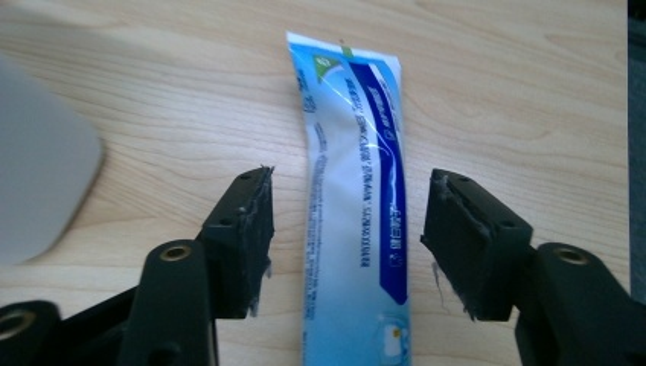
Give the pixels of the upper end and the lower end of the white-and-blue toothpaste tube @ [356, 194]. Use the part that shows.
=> [355, 28] and [357, 365]
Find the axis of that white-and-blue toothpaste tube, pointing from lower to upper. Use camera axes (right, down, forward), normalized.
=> (0.03, -0.95, 0.32)
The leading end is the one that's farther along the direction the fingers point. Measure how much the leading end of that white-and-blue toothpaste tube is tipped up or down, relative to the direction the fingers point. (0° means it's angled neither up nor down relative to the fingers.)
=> 53 degrees up
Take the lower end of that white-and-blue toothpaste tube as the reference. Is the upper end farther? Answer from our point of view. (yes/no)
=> Yes
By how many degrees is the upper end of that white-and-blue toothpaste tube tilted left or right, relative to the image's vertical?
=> 0 degrees
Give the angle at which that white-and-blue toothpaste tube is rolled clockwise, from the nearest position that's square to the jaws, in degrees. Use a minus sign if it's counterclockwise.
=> 2
